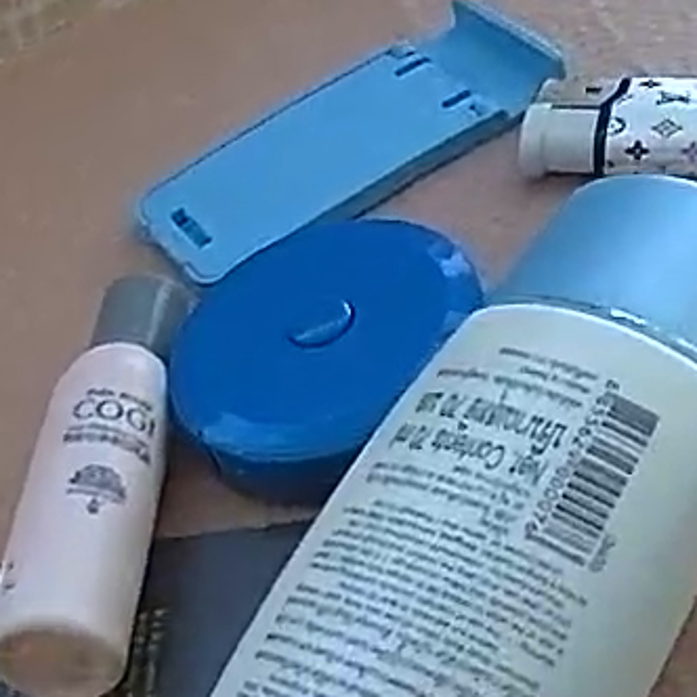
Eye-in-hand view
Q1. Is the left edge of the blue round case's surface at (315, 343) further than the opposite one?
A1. Yes

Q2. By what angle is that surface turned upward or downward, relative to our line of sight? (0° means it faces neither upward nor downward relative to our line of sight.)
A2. 44 degrees upward

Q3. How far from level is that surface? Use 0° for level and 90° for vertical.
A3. 1 degree

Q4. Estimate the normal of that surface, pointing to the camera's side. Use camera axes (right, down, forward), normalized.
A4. x=-0.28, y=-0.66, z=-0.70

